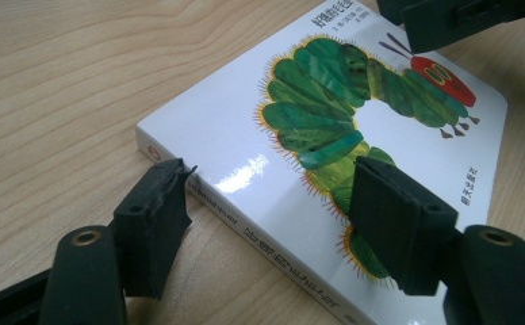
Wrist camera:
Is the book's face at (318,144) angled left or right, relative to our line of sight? Right.
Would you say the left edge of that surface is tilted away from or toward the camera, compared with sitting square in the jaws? Toward.
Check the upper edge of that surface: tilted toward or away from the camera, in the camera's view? Away.
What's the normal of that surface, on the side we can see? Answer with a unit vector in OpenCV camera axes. x=0.30, y=-0.50, z=-0.81
